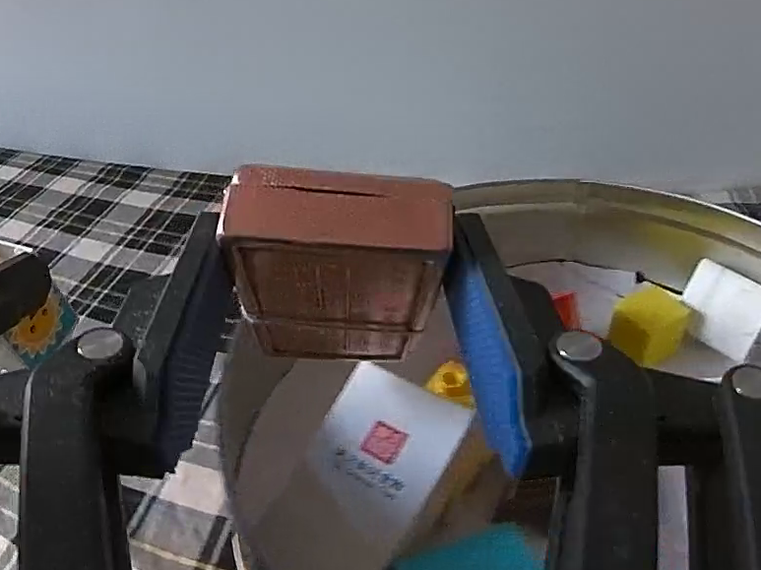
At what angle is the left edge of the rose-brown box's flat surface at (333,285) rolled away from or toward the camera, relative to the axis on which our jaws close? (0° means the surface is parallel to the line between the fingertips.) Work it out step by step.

Normal (right, down, forward): x=0.00, y=0.86, z=-0.51
Line between the fingertips: x=1.00, y=-0.01, z=0.08
Result: Away from the camera by 3°.

